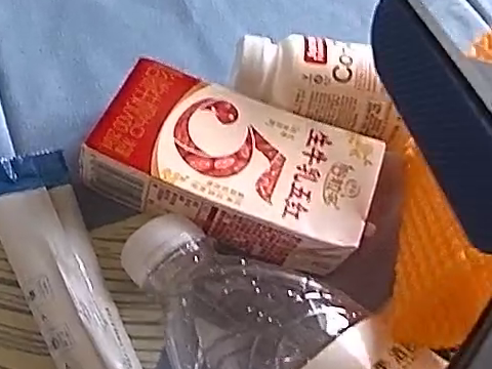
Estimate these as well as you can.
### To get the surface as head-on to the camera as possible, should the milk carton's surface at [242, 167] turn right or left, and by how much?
Turn it left by 13 degrees.

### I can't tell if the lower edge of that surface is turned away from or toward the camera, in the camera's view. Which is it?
Toward the camera.

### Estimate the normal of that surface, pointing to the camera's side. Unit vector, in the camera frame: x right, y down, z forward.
[0.21, -0.43, -0.88]

